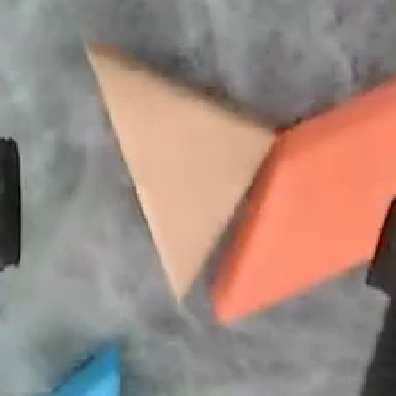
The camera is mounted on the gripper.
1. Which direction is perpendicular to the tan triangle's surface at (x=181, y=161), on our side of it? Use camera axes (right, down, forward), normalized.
x=0.02, y=0.52, z=-0.85
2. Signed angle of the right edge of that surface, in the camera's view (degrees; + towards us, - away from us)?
-1
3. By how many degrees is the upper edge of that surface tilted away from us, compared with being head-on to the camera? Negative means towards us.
-29
